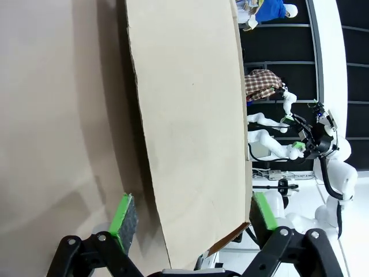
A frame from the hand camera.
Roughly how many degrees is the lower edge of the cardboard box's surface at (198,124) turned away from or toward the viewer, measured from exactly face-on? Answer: 5° away from the viewer
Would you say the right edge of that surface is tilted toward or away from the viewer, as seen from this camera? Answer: away from the viewer
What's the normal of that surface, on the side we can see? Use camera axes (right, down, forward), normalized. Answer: (0.61, 0.12, -0.78)
